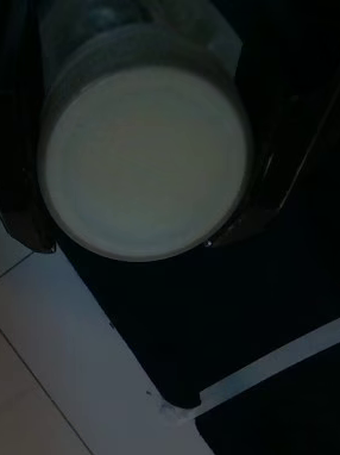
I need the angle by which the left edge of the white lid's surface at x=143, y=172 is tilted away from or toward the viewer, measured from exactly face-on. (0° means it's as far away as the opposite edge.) Toward by 7°
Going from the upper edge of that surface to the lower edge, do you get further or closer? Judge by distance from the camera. Further
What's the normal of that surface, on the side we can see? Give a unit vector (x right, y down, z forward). x=0.16, y=0.54, z=-0.82
